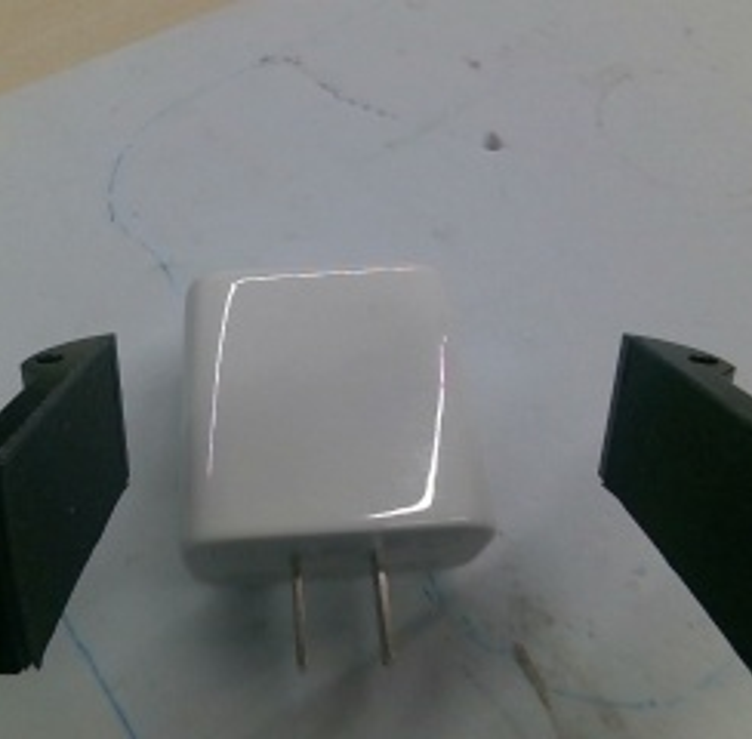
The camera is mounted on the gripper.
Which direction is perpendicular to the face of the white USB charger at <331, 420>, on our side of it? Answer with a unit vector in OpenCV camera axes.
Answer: (0.10, -0.51, -0.86)
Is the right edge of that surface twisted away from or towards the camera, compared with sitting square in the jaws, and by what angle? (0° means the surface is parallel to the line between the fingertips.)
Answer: 0 degrees
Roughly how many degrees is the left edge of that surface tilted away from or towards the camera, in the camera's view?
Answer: towards the camera by 3 degrees
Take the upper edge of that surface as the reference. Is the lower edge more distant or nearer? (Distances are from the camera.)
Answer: nearer
